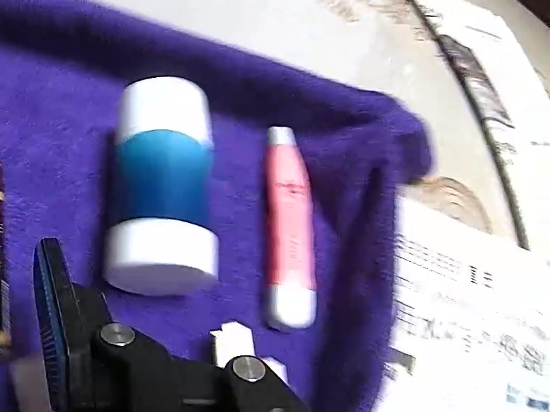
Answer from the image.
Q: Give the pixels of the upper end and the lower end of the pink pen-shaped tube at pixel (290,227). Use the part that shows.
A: (282,125) and (287,329)
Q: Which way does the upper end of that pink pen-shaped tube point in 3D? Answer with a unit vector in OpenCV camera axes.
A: x=-0.05, y=-0.88, z=0.47
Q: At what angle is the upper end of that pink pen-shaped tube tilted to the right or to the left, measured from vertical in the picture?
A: Left by 1 deg
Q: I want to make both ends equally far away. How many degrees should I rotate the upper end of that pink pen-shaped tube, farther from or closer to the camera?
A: Turn it closer to the camera by 27 deg
